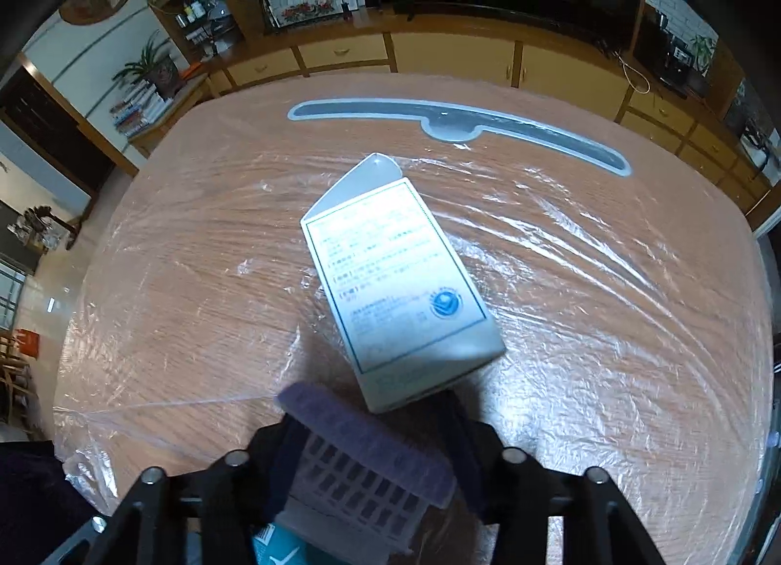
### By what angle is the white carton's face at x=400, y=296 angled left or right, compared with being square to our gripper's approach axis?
11° left.

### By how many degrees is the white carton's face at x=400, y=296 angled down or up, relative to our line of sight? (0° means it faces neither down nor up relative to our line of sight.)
20° up.

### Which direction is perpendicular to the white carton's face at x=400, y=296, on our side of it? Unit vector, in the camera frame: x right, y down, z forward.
[-0.13, -0.38, -0.92]

